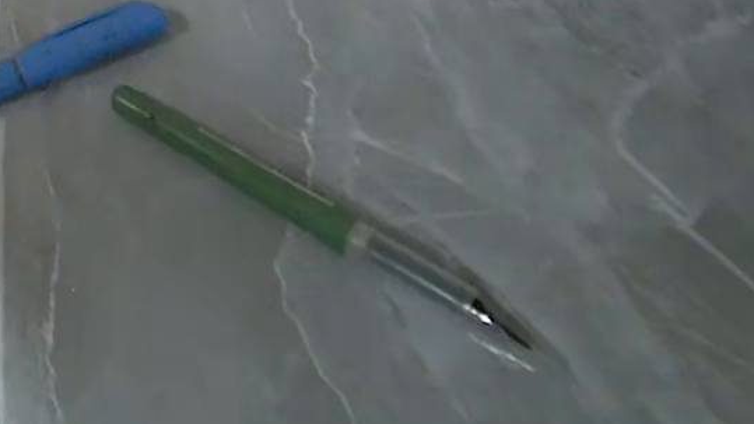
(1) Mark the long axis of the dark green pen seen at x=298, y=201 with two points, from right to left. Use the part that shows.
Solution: x=533, y=337 and x=112, y=94
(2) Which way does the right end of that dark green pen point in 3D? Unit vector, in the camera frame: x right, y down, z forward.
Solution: x=0.90, y=0.42, z=-0.15
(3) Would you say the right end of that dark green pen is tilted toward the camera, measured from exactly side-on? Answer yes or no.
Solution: yes
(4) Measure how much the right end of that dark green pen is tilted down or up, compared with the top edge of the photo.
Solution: down by 30°
